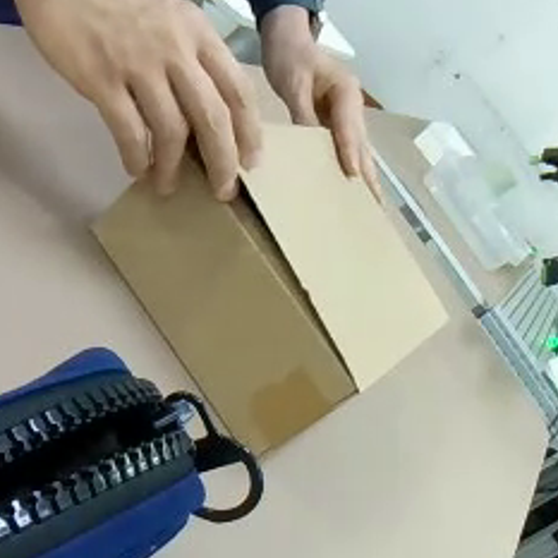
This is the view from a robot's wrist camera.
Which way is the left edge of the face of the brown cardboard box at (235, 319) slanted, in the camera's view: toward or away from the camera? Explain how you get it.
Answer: Normal (right, down, forward): x=-0.41, y=0.16, z=-0.90
Result: away
